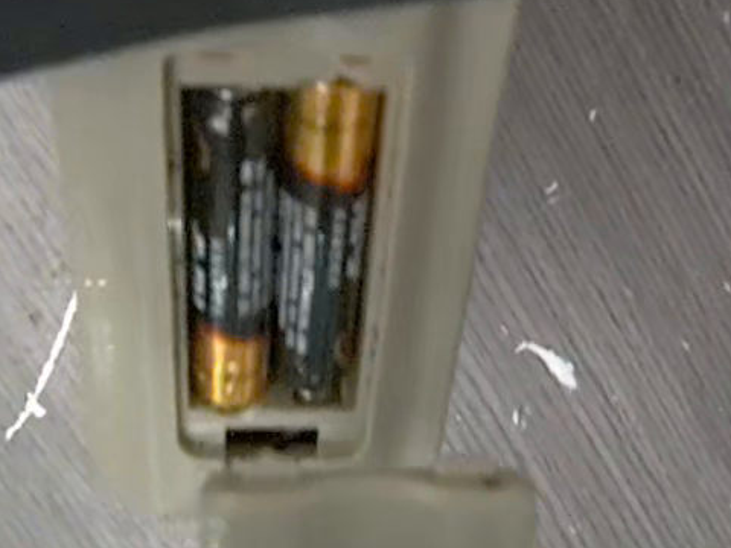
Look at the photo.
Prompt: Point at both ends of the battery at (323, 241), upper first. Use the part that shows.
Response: (332, 80) and (314, 404)

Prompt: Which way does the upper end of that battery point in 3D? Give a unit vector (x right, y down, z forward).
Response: [0.07, -0.75, -0.66]

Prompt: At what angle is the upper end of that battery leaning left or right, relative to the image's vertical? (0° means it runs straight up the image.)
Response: 3 degrees right

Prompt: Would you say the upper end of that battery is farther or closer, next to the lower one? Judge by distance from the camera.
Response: closer

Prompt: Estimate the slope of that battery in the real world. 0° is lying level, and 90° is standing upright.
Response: 26 degrees

